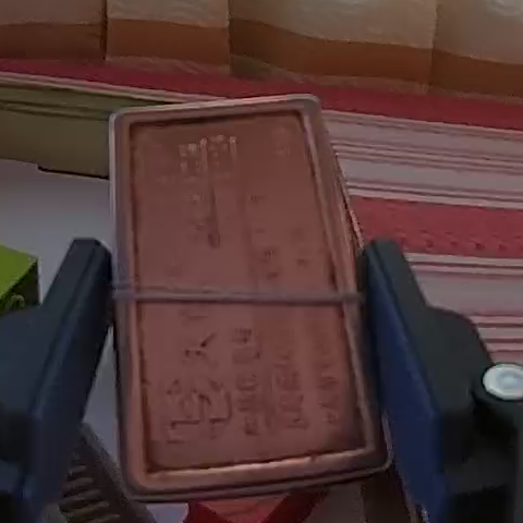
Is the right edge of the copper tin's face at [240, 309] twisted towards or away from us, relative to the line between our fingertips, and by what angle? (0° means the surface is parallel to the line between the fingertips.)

0°

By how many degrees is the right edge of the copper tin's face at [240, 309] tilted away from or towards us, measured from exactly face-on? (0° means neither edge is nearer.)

away by 1°

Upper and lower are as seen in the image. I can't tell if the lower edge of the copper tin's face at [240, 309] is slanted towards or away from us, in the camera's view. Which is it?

towards

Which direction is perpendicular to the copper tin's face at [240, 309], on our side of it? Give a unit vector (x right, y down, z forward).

x=0.04, y=-0.39, z=-0.92

